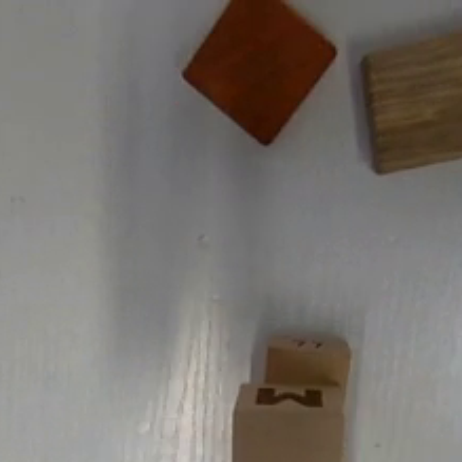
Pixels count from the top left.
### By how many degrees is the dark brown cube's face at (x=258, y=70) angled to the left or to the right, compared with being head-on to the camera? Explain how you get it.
Normal (right, down, forward): x=-0.09, y=0.09, z=-0.99
Result: 4° left

